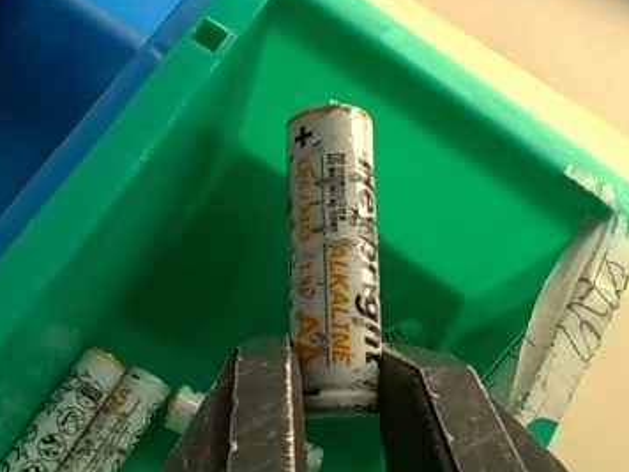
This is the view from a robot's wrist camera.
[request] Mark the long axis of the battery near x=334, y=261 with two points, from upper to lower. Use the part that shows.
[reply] x=331, y=103 and x=336, y=412
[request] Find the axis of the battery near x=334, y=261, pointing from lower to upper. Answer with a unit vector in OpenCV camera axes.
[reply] [-0.01, -0.88, 0.48]
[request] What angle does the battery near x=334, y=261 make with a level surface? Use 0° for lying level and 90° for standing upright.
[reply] 5 degrees
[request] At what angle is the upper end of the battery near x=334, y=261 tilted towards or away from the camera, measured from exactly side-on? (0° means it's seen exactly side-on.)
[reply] 28 degrees away from the camera
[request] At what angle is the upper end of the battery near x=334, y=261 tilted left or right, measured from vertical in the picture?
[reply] 1 degree left
